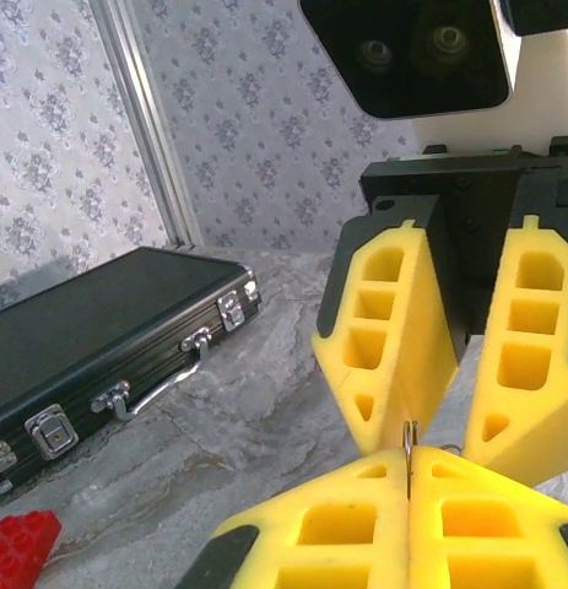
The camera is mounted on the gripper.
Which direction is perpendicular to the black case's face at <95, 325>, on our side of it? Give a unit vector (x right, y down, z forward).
x=-0.19, y=-0.87, z=-0.46
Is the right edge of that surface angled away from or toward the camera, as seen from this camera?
toward
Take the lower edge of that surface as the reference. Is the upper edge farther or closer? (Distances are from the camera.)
farther
